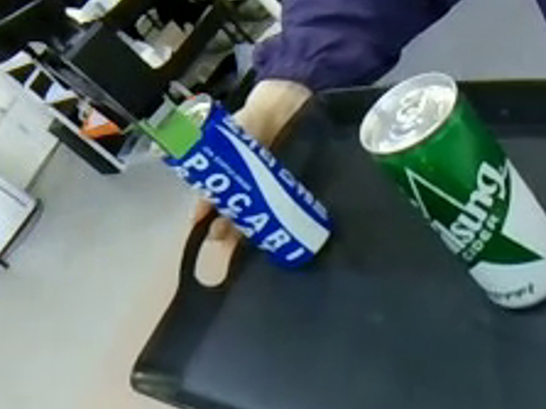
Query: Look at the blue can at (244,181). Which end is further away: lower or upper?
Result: the lower end
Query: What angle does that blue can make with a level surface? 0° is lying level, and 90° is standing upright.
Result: 82 degrees
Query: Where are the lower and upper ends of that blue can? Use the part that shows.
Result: (314,253) and (173,110)
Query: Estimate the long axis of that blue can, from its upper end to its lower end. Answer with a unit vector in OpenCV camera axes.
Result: x=0.54, y=0.58, z=0.61
